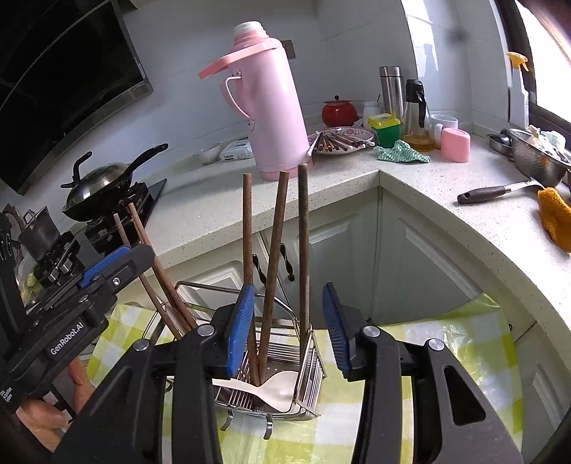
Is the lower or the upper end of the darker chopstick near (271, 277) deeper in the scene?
lower
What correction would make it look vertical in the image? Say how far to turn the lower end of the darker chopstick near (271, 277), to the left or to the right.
turn it 7° right
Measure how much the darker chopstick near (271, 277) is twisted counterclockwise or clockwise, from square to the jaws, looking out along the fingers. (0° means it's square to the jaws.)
7° CW
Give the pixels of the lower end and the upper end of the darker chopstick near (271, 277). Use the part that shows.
(260, 383) and (285, 171)
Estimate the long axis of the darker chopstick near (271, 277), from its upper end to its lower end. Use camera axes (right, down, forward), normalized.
(-0.13, 0.92, 0.38)
